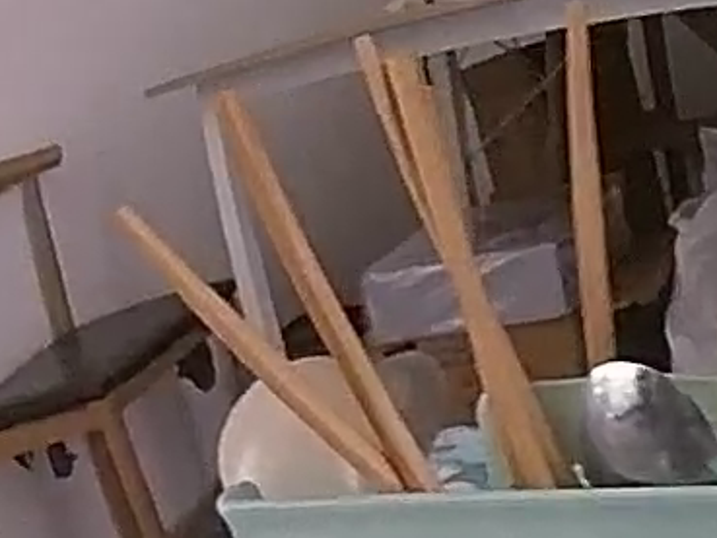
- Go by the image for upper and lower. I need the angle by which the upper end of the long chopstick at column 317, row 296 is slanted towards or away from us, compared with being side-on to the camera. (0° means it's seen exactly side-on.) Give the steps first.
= Ends: upper column 221, row 94; lower column 428, row 493
Axis, lower to upper (right, down, forward): x=-0.51, y=-0.86, z=0.08
Result: away by 5°
